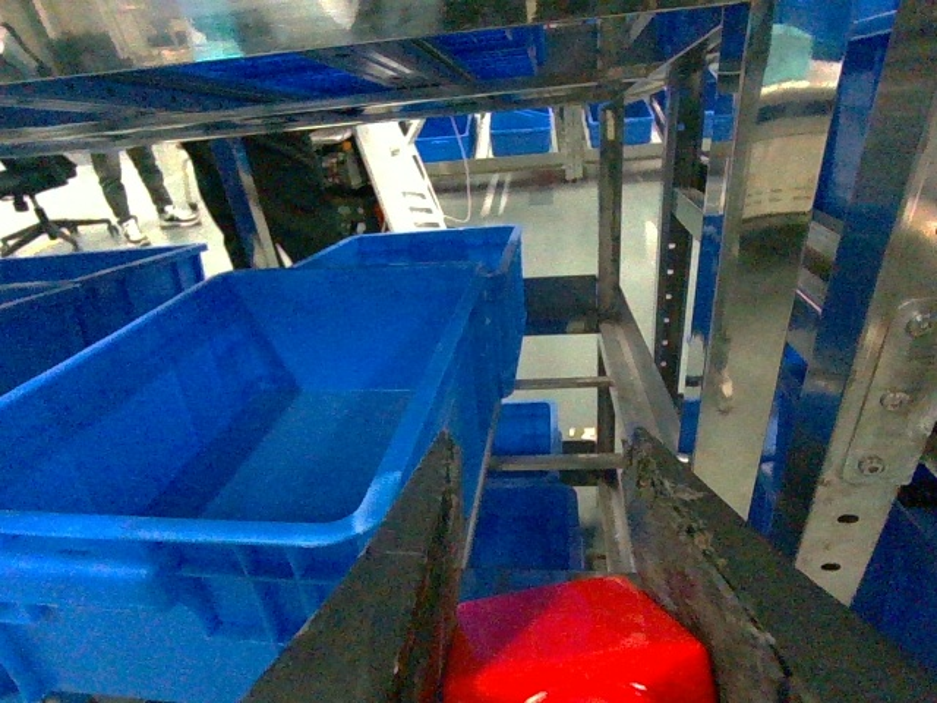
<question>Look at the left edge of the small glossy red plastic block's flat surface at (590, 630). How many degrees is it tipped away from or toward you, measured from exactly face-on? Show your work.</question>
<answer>Normal (right, down, forward): [-0.08, -0.99, -0.10]
Result: 2 degrees away</answer>
